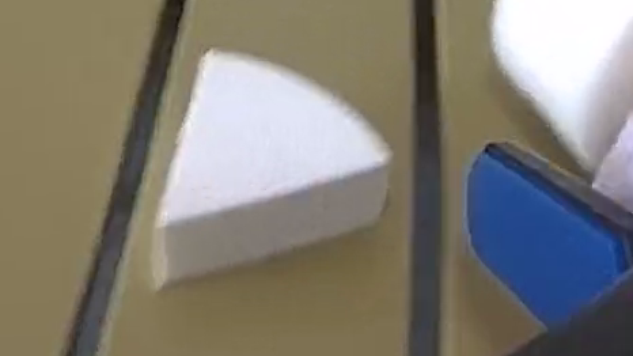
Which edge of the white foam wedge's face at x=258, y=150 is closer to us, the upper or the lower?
the lower edge
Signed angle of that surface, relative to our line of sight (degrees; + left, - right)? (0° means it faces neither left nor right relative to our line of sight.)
-2
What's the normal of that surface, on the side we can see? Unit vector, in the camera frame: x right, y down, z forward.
(0.06, -0.61, -0.79)
